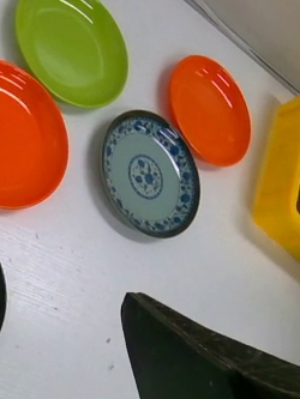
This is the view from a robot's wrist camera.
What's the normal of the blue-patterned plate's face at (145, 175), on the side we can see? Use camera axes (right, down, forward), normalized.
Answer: [0.70, -0.24, -0.68]
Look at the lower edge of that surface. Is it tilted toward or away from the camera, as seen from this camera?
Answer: toward the camera
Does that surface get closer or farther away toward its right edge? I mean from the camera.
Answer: farther away
